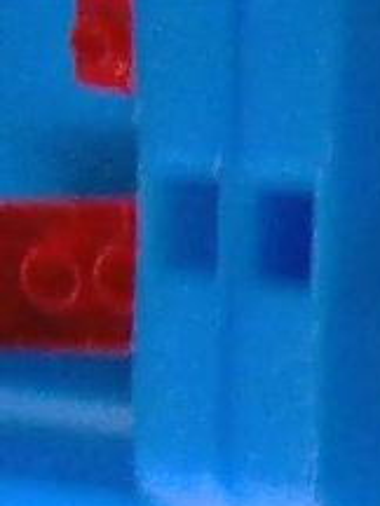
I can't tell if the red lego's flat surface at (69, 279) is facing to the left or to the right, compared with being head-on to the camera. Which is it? Left
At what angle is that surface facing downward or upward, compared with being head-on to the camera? Down by 4 deg
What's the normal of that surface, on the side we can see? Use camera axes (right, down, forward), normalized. (-0.58, 0.02, -0.82)
